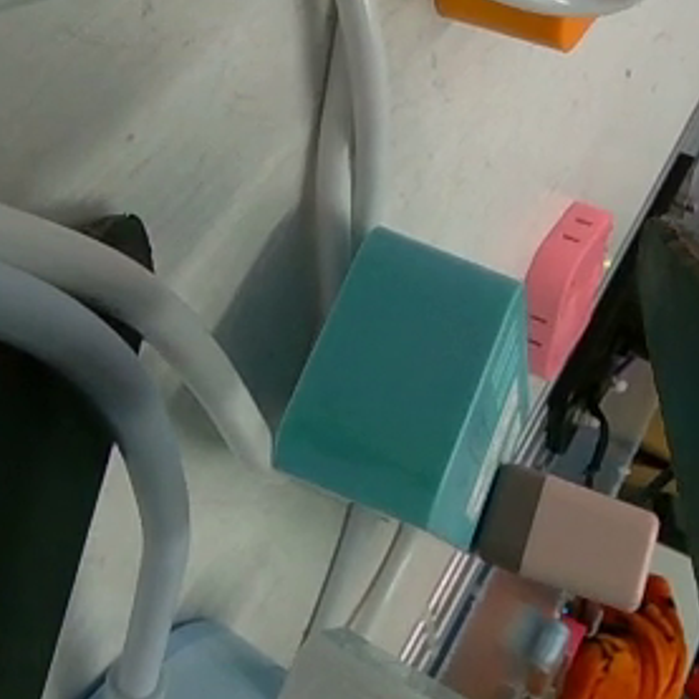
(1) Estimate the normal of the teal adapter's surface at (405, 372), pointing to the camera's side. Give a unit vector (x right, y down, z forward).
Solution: x=-0.10, y=-0.25, z=-0.96
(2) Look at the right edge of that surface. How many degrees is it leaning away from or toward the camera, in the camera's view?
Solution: 3° toward
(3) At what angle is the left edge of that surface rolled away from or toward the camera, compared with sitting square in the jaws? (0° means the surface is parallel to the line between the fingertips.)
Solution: 1° away
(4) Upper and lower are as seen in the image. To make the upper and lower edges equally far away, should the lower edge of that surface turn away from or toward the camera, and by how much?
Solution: turn it 13° away from the camera
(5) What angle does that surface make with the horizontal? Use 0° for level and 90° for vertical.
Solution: 81°
